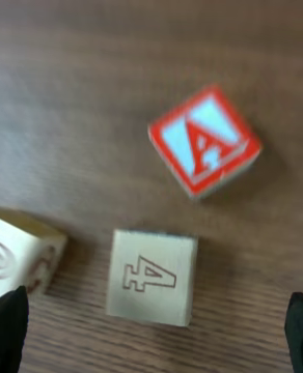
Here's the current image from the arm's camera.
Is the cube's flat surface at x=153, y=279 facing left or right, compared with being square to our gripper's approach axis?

Left

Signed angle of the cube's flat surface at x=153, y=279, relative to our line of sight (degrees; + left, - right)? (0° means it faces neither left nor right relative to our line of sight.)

9

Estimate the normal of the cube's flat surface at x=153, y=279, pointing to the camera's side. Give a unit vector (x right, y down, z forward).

[-0.15, -0.11, -0.98]

